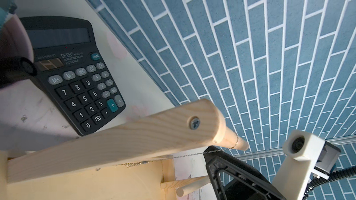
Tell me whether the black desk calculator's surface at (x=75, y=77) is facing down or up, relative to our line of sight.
up
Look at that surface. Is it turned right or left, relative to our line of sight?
right
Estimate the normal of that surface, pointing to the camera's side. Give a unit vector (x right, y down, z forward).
(0.91, -0.14, -0.38)
